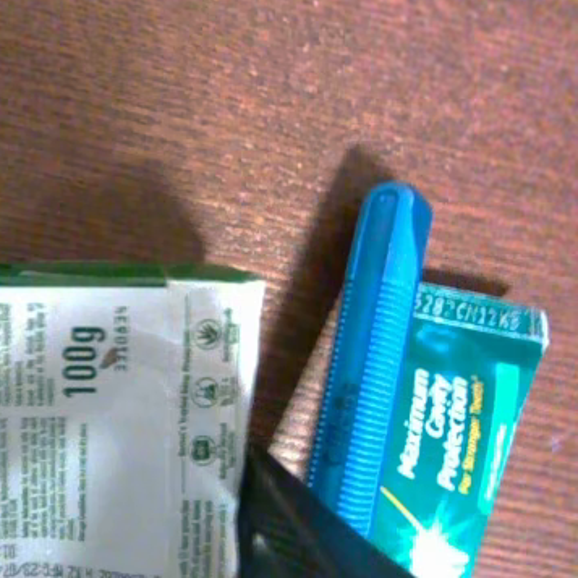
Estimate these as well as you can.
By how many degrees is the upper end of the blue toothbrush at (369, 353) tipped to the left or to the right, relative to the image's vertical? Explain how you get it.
Ends: upper (402, 182); lower (334, 524)
Result: 11° to the right
